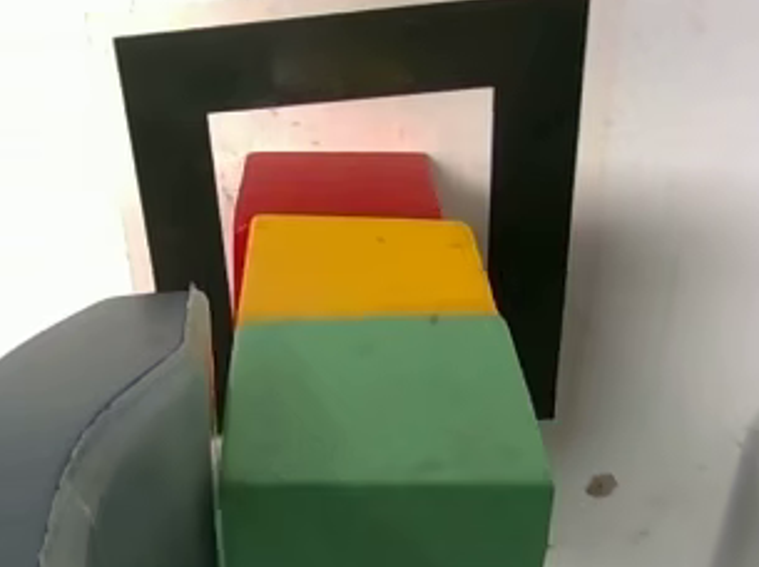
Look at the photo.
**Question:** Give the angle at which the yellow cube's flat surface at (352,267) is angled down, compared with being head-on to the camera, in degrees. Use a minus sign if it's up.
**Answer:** -65

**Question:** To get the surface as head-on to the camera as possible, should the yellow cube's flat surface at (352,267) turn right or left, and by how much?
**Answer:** Turn it 3 degrees left

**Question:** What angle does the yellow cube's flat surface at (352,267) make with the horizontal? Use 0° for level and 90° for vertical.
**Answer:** 88 degrees

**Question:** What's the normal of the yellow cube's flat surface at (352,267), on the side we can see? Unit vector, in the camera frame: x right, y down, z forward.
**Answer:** [0.04, -0.90, -0.44]

